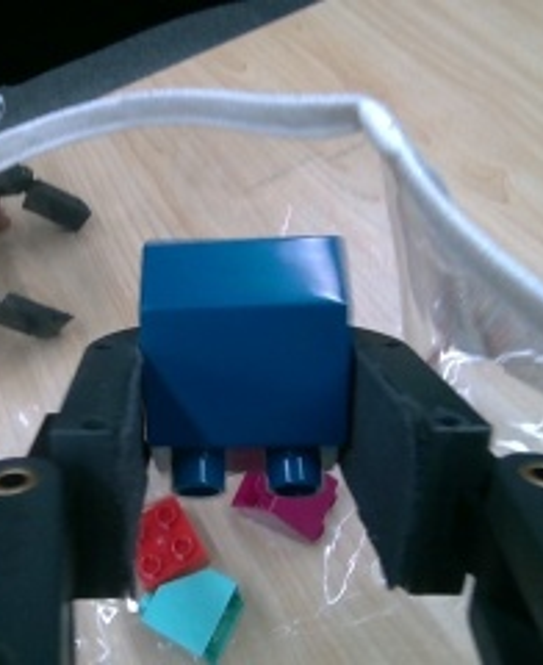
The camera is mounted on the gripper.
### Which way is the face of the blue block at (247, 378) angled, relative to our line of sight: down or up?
down

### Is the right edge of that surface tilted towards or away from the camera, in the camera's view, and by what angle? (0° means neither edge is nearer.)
away from the camera by 3°

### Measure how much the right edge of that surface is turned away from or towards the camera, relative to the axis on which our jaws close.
towards the camera by 2°

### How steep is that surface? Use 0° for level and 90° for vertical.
41°

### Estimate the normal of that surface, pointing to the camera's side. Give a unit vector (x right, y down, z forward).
(0.09, 0.16, -0.98)

